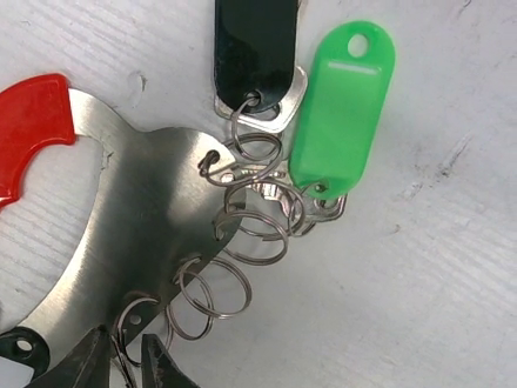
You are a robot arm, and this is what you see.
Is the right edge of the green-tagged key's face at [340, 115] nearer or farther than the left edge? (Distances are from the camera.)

farther

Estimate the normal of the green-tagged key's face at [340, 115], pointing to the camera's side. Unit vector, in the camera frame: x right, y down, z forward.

(0.18, 0.08, -0.98)

